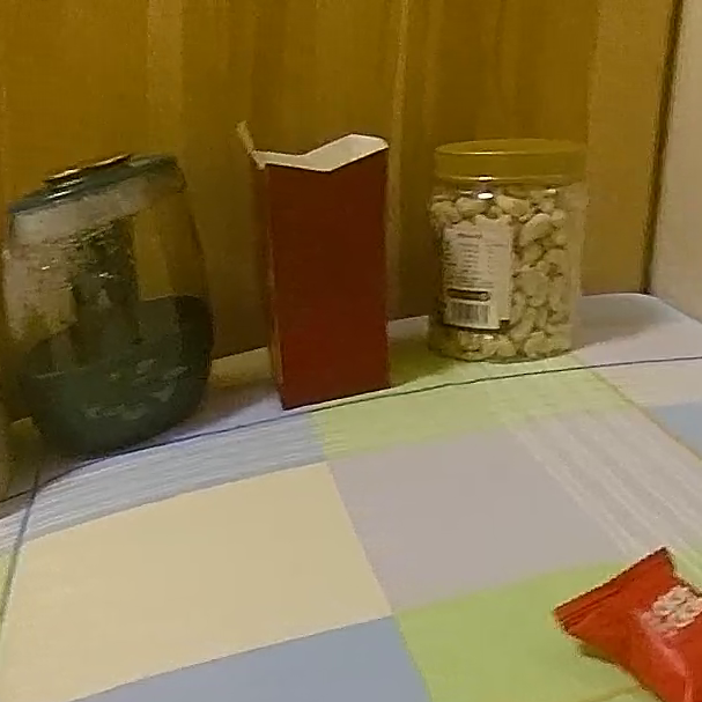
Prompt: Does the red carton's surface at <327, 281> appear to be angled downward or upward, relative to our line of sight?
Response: down

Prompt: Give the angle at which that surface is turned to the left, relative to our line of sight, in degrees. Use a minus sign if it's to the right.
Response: -9

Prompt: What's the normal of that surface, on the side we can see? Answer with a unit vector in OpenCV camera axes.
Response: [0.19, 0.29, -0.94]

